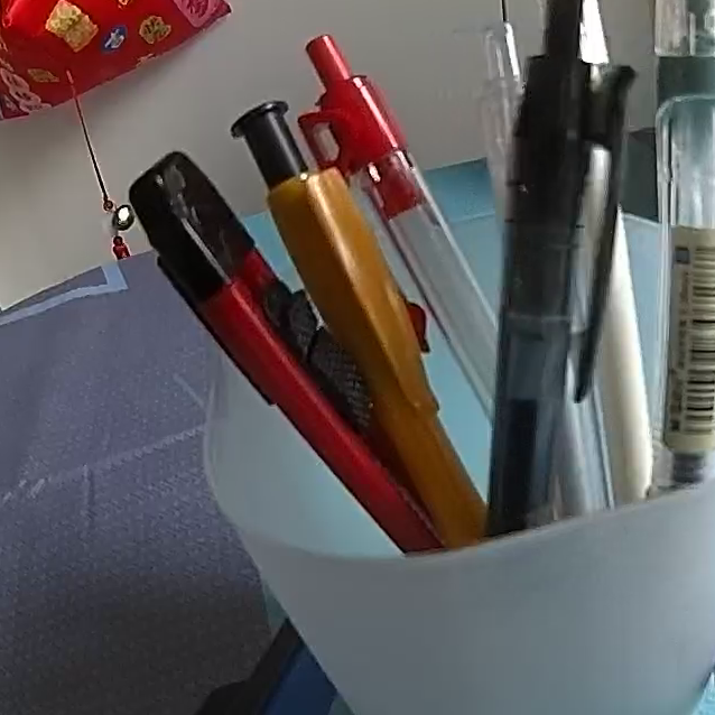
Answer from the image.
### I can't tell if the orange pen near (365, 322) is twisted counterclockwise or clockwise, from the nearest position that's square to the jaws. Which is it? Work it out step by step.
Ends: lower (472, 542); upper (268, 100)
Axis, upper to lower (right, down, forward): x=0.43, y=0.89, z=0.12
Fingers: x=0.24, y=-0.14, z=0.96
Result: CCW

